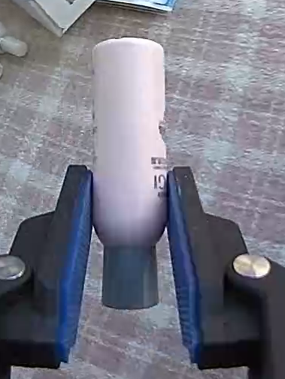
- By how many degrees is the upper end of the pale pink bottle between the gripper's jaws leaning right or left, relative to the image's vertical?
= 0 degrees
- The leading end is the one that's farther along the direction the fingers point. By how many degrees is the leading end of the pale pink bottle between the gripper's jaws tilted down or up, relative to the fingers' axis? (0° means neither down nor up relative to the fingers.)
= up by 62 degrees
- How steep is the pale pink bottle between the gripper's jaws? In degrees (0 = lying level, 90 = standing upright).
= 15 degrees
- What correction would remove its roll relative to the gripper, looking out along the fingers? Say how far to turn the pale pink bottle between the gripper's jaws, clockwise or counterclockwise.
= 0 degrees
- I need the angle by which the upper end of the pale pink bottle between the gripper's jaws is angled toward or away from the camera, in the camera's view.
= toward by 1 degree
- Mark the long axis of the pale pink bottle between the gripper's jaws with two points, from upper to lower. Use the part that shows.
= (129, 37) and (128, 309)
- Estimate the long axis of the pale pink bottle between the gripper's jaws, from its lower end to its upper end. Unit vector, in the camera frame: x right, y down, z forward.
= [0.00, -1.00, -0.04]
